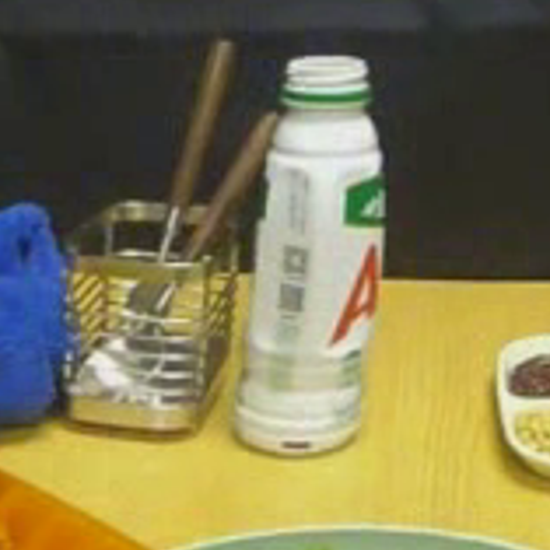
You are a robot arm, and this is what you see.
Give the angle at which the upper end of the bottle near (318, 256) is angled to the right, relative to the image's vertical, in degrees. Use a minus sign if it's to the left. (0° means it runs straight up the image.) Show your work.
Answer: Ends: upper (329, 57); lower (292, 454)
Result: 5
